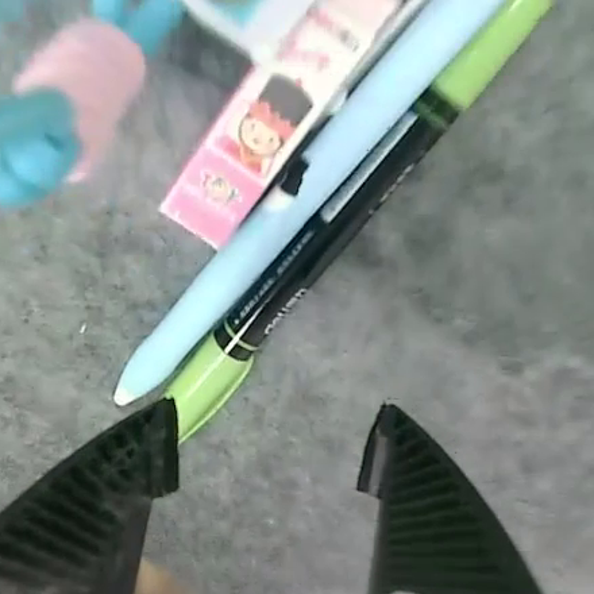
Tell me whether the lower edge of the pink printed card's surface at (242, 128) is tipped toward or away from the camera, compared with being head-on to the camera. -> away from the camera
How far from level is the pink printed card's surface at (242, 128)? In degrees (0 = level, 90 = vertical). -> 6°
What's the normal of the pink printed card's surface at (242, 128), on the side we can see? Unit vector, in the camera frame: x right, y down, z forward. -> x=0.14, y=0.40, z=-0.91
